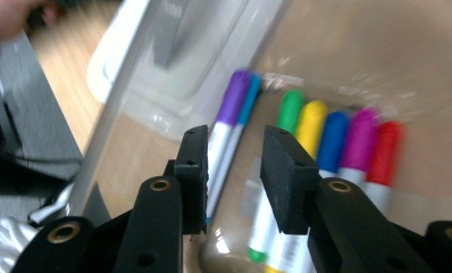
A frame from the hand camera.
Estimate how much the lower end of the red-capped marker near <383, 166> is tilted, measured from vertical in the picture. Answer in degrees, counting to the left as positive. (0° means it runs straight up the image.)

12

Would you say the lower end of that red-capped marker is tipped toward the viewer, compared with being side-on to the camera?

yep

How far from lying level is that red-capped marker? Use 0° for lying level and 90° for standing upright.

0 degrees

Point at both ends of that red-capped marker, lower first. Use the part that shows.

<373, 210> and <392, 121>

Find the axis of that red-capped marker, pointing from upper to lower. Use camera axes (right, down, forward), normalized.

[-0.29, 0.95, -0.13]

